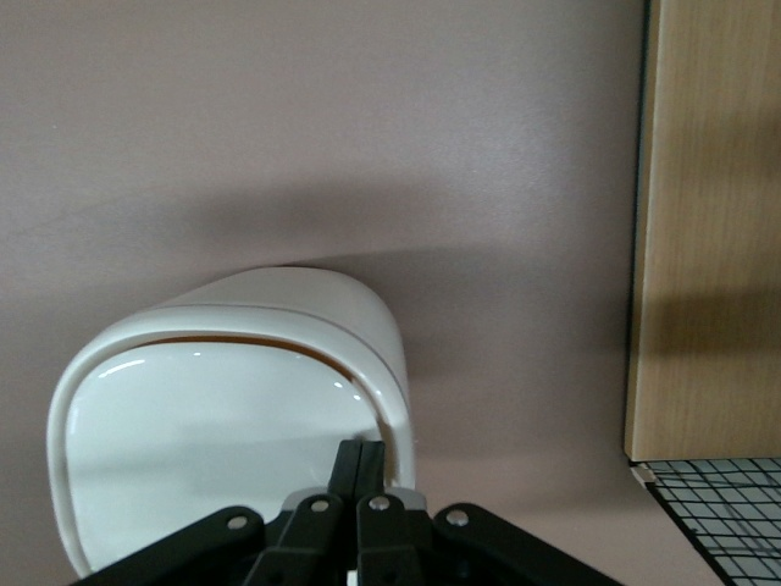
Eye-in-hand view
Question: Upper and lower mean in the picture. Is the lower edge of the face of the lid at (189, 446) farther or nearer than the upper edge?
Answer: Farther

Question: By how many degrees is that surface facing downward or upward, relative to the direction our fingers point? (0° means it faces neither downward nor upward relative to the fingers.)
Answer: 5 degrees down

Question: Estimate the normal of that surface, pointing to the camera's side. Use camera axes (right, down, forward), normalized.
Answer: (-0.01, 0.21, -0.98)

